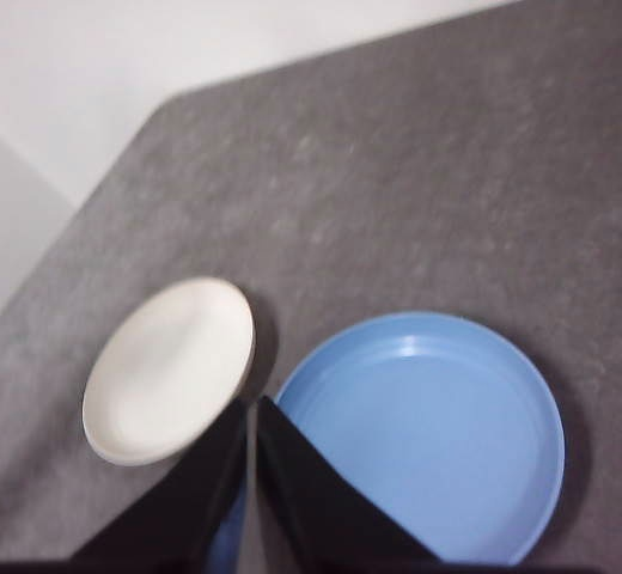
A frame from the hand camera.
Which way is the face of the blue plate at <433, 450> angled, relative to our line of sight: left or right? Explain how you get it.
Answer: Normal (right, down, forward): [-0.40, -0.57, -0.72]
Result: Left.
